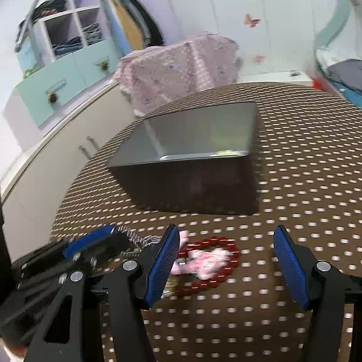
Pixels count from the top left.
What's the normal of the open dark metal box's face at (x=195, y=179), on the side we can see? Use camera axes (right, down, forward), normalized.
[-0.33, 0.71, -0.62]
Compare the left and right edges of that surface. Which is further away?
left
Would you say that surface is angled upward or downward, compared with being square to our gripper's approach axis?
down
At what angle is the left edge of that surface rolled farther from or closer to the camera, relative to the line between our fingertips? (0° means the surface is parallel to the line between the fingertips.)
farther by 10 degrees
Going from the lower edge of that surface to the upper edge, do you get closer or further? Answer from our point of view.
closer
